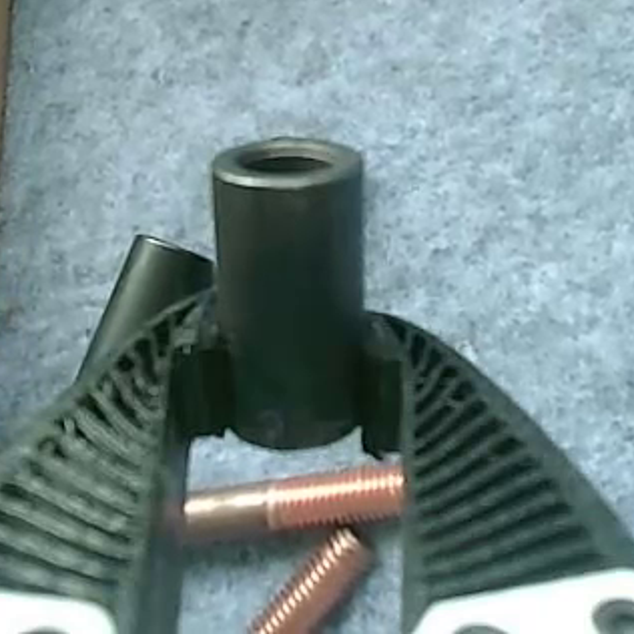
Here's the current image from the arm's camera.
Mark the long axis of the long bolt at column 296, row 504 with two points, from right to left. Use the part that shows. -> column 404, row 488 and column 184, row 520
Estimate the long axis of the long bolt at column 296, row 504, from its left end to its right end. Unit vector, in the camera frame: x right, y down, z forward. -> [0.95, -0.17, -0.26]
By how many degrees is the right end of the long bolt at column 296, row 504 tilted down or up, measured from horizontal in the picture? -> 8° up.
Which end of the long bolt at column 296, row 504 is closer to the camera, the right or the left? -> Right.
